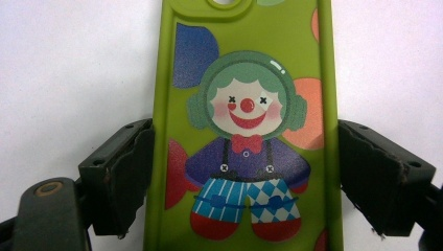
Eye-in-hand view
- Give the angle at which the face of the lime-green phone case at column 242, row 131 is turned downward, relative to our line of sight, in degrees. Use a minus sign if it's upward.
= -8
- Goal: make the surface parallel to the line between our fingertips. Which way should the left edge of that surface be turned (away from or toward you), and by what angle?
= Turn it toward me by 1 deg.
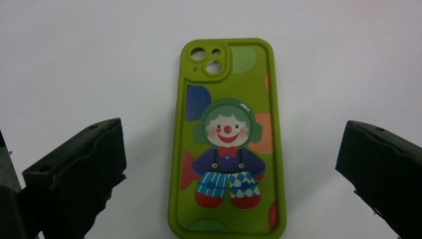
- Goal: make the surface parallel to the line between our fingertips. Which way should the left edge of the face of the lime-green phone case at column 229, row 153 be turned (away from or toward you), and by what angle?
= Turn it toward me by 4 deg.
